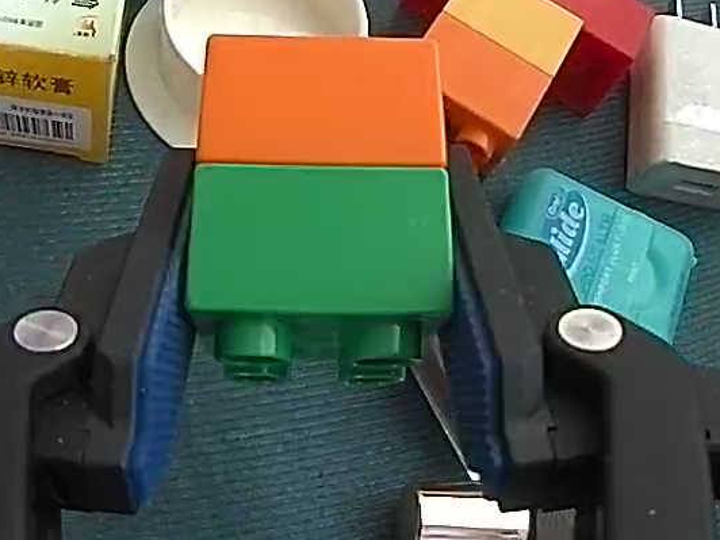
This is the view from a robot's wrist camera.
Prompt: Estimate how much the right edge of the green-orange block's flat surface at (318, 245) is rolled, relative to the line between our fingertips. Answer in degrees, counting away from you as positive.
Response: 0

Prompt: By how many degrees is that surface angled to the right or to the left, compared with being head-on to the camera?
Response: 1 deg to the right.

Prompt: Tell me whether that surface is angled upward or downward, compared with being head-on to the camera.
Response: Upward.

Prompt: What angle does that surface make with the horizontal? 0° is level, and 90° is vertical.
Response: 12 deg.

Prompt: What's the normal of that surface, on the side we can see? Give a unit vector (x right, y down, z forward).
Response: [0.07, -0.28, -0.96]

